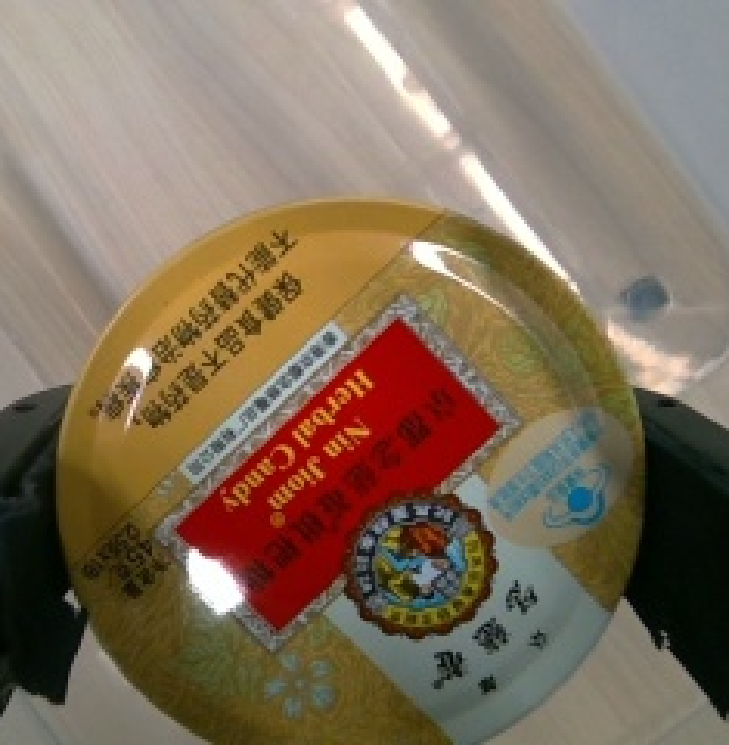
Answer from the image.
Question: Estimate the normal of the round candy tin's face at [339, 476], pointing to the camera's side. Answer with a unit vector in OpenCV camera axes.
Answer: (0.12, 0.03, -0.99)

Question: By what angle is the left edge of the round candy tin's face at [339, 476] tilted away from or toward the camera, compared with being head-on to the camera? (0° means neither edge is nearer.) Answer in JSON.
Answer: {"direction": "toward", "degrees": 5}

